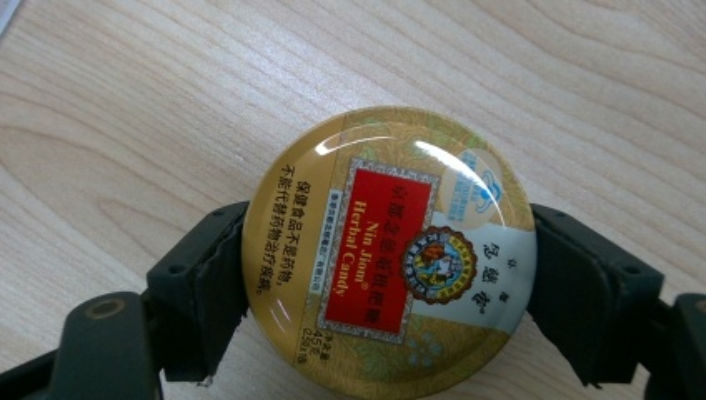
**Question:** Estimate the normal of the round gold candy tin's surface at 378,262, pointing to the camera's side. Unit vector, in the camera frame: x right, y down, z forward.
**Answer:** [-0.01, 0.06, -1.00]

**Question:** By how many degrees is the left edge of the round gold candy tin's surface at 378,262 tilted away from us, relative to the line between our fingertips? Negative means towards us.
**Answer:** 1

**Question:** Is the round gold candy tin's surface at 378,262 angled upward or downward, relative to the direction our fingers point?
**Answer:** up

